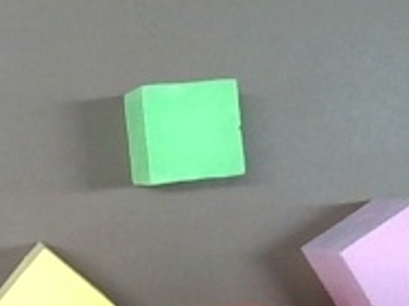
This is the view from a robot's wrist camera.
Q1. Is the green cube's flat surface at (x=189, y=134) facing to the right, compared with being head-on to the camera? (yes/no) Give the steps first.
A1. Normal (right, down, forward): [0.28, -0.02, -0.96]
Result: Yes.

